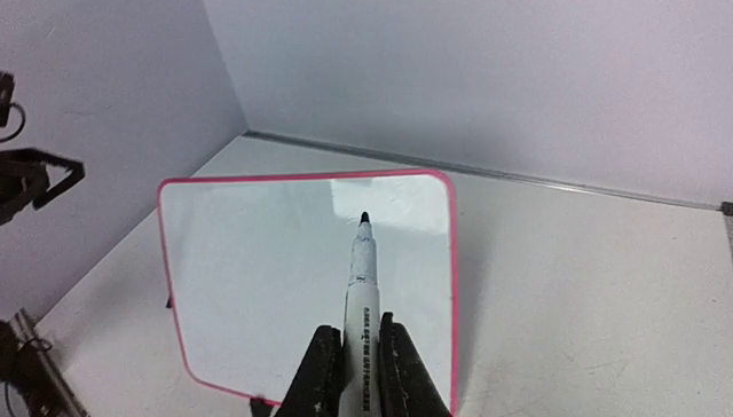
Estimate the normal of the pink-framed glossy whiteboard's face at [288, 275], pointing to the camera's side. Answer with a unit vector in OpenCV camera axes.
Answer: x=-0.26, y=0.20, z=-0.95
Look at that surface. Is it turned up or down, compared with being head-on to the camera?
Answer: Down
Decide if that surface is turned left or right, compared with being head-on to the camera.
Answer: Left
